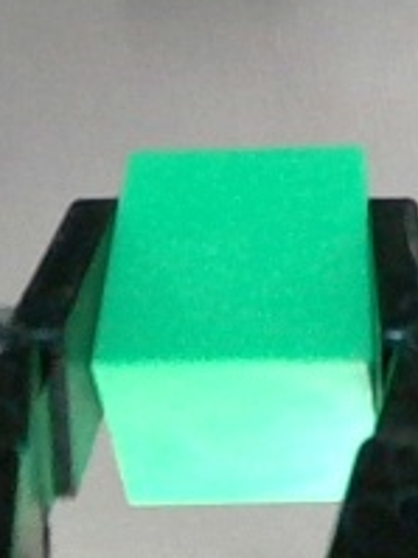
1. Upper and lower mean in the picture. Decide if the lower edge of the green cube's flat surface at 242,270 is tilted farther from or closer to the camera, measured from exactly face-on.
closer to the camera
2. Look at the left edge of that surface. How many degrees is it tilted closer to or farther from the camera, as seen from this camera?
farther from the camera by 5 degrees
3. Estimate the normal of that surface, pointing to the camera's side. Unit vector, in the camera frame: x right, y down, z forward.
(-0.09, -0.58, -0.81)
